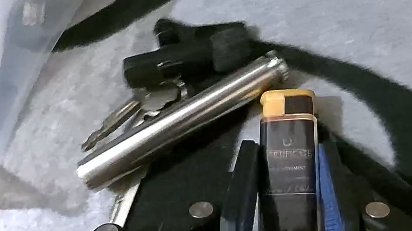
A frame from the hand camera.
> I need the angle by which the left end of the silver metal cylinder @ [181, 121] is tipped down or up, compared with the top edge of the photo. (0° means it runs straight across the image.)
30° down
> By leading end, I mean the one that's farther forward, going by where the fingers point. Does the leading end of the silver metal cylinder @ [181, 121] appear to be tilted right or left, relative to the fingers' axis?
right
